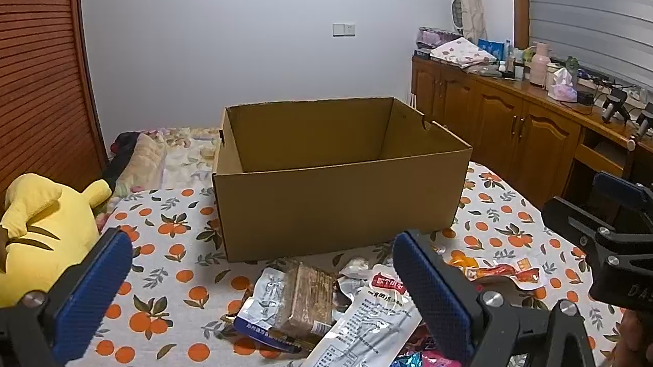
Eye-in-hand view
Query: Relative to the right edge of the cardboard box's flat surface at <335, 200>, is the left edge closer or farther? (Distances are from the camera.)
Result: closer
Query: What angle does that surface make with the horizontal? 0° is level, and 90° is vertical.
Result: 87 degrees
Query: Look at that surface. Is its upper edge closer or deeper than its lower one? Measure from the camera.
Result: closer
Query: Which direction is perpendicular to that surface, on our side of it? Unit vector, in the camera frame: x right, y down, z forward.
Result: [0.24, 0.54, -0.81]
